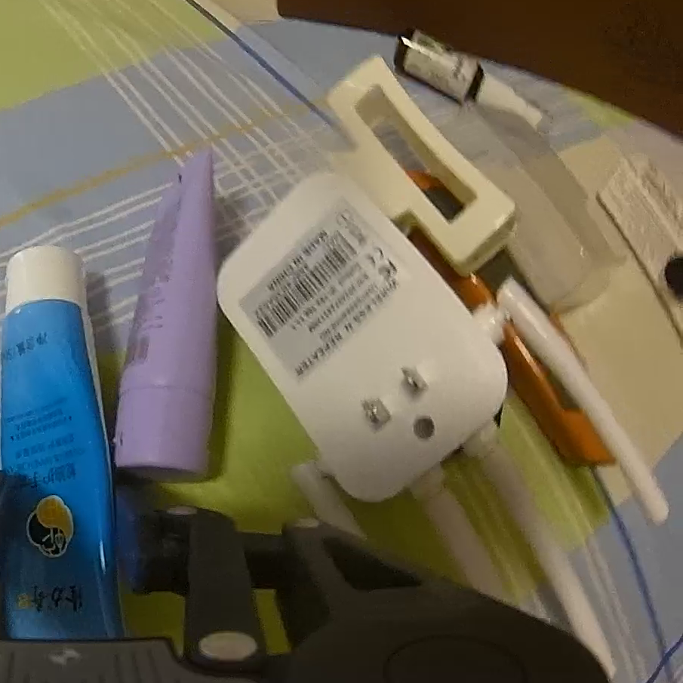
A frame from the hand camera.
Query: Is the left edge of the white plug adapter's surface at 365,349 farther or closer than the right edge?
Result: Farther.
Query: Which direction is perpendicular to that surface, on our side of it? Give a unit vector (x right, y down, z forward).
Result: (-0.27, -0.07, -0.96)
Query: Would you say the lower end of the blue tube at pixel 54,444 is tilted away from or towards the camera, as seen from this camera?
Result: Towards.
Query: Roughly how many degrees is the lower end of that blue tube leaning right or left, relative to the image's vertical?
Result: 4 degrees right.
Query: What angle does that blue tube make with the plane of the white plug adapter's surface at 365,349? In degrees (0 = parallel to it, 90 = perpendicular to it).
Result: 7 degrees.
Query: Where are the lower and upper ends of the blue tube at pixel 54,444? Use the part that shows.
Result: 67,640 and 42,247
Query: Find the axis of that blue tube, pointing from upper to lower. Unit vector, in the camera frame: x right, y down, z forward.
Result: (0.21, 0.94, -0.26)
